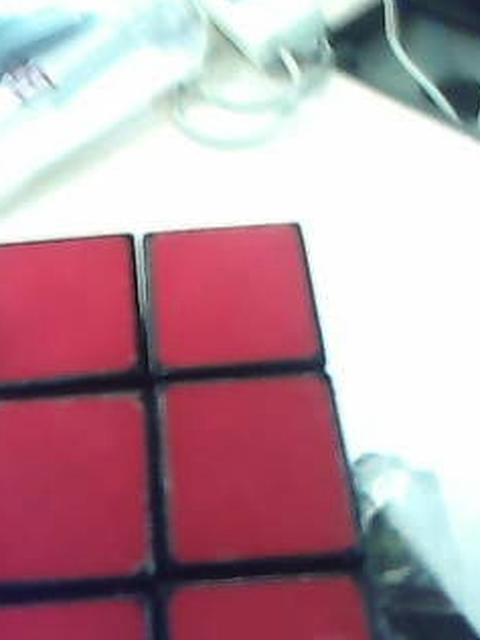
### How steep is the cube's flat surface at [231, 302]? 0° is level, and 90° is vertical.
22 deg

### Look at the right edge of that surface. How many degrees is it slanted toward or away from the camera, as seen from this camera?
8 deg away

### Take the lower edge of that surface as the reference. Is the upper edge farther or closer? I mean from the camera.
Farther

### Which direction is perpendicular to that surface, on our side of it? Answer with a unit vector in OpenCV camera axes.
(0.12, -0.51, -0.85)

